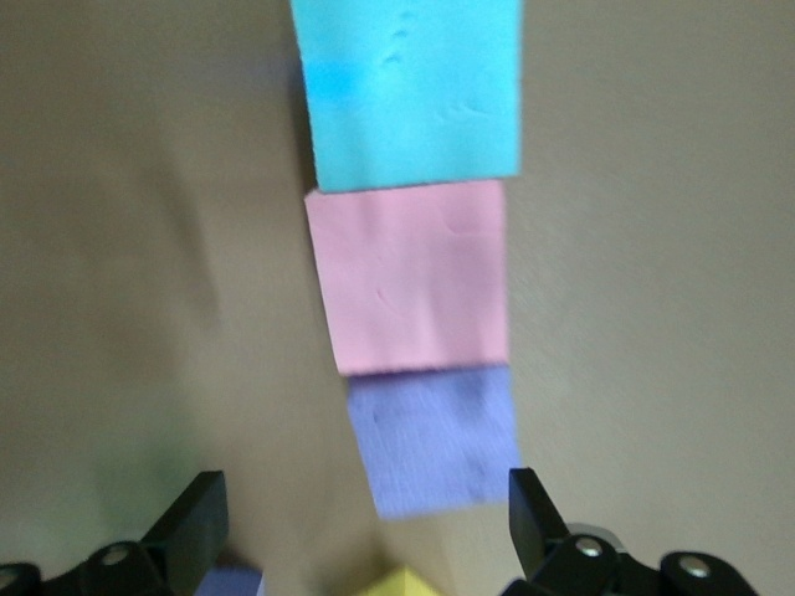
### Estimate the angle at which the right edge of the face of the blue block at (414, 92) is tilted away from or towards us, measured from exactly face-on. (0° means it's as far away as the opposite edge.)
2° away

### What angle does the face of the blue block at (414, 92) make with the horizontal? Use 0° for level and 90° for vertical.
1°

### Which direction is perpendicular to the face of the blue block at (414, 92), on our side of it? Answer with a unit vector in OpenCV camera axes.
[0.01, 0.37, -0.93]

